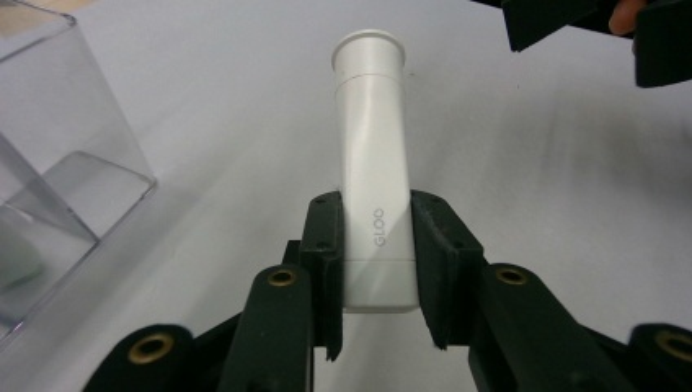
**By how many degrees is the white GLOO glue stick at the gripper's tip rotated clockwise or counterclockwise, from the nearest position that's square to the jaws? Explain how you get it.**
Ends: upper <367, 30>; lower <381, 311>
Axis, lower to upper (right, down, forward): (-0.02, -0.93, 0.37)
Fingers: (0.00, -0.32, 0.95)
Result: counterclockwise by 2 degrees

